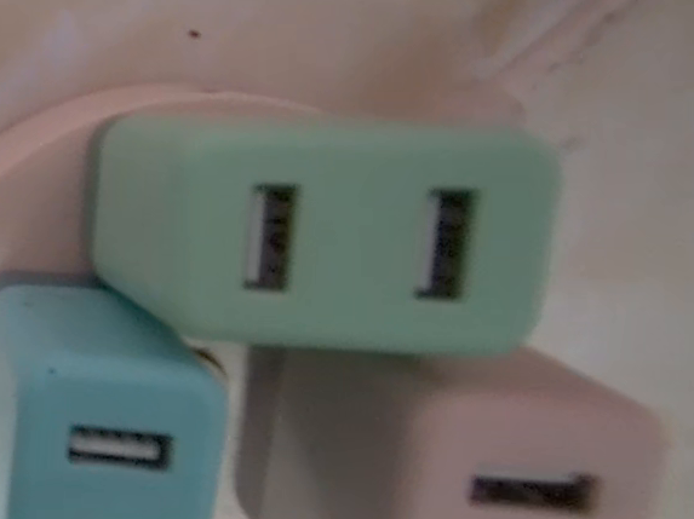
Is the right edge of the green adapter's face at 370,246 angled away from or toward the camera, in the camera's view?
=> Away from the camera.
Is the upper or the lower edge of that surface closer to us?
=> The upper edge.
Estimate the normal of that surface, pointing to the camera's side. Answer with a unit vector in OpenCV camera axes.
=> [0.41, 0.18, -0.89]
